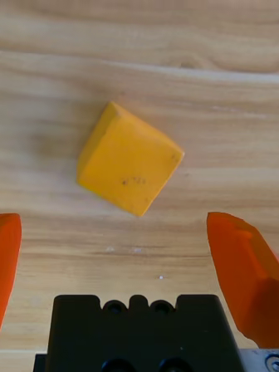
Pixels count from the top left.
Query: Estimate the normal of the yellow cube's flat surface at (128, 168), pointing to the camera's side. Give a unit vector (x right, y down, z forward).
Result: (0.14, 0.36, -0.92)
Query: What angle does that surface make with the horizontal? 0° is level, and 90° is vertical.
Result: 1 deg
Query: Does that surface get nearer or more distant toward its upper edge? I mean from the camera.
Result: Nearer
